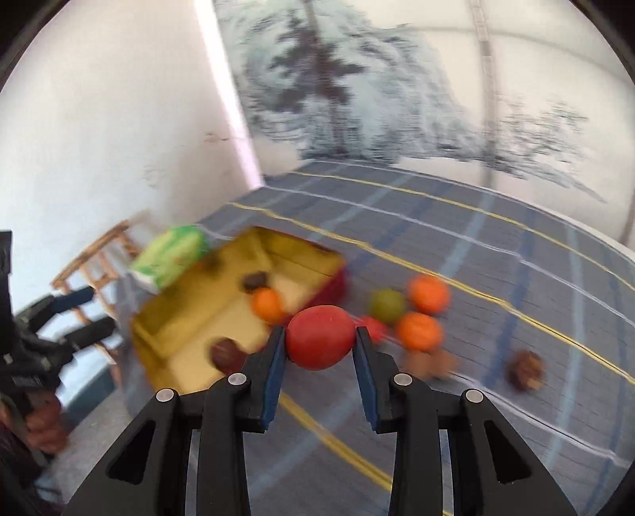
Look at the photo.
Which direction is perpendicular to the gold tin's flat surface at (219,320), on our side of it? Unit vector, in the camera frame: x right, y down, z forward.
(-0.17, -0.77, -0.61)
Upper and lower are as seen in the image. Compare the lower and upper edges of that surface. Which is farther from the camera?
the upper edge
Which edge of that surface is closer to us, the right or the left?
the right edge
